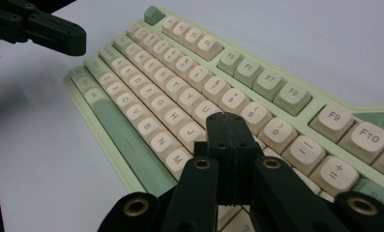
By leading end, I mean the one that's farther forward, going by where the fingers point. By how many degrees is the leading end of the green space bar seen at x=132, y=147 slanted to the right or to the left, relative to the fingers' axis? Left by 44 degrees
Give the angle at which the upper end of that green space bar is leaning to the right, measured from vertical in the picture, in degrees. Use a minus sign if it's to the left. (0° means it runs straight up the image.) -37
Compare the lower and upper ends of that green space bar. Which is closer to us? Lower
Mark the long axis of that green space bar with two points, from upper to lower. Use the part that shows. x=97, y=101 and x=166, y=192
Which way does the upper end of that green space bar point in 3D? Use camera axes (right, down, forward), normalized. [-0.62, -0.55, 0.56]
